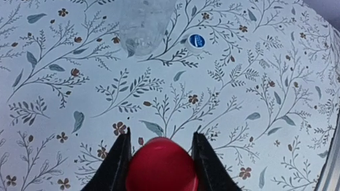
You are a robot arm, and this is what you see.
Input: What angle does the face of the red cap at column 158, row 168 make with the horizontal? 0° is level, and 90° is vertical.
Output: 12°.
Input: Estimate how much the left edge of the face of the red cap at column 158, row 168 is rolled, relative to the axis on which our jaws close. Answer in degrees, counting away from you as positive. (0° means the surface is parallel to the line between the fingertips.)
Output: 0
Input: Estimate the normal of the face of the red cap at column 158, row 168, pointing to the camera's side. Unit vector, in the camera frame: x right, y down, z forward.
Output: (0.03, -0.39, -0.92)
